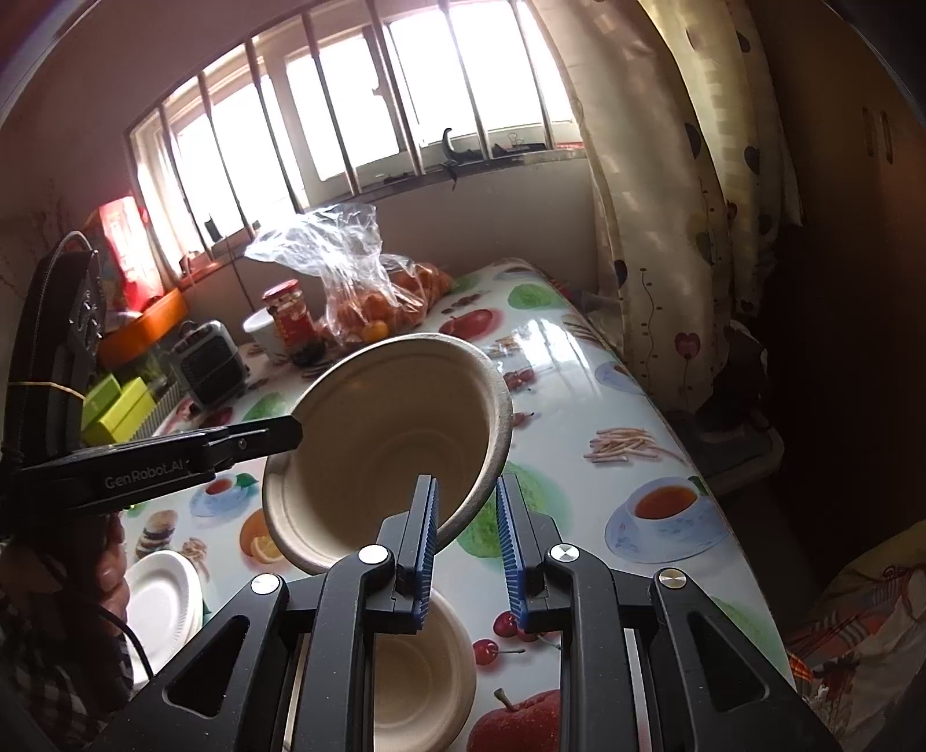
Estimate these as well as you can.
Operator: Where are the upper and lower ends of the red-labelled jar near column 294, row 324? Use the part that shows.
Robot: column 278, row 284 and column 311, row 364
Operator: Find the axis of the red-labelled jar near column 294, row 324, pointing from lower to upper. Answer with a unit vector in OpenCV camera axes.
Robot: (-0.19, -0.83, -0.53)
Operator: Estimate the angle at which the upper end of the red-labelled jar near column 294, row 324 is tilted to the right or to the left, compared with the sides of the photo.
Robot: Left by 22 degrees.
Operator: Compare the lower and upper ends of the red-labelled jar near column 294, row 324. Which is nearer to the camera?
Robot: Upper.
